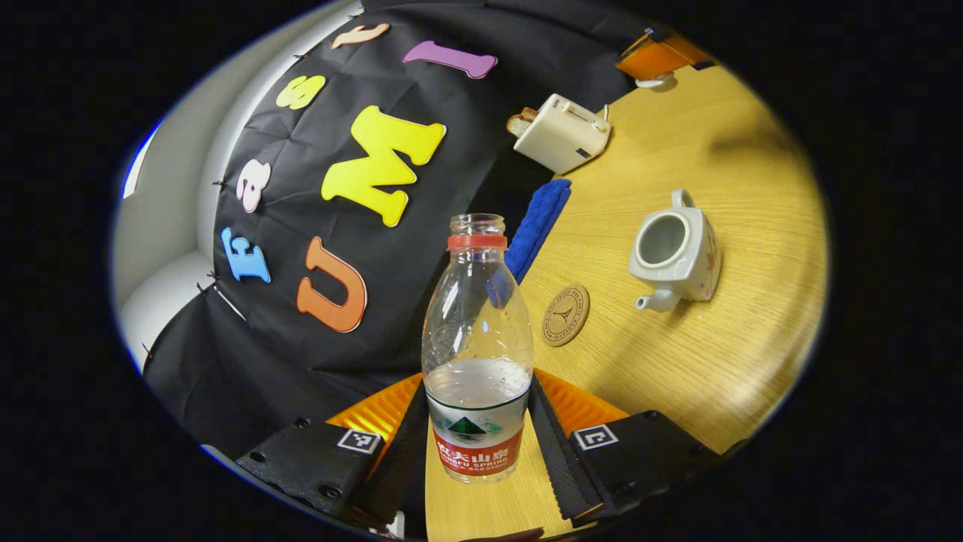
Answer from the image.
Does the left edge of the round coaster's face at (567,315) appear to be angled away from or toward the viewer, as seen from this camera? away from the viewer
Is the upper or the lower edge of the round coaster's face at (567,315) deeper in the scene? the upper edge
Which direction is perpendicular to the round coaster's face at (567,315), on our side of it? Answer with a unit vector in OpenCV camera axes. (-0.89, -0.42, -0.17)
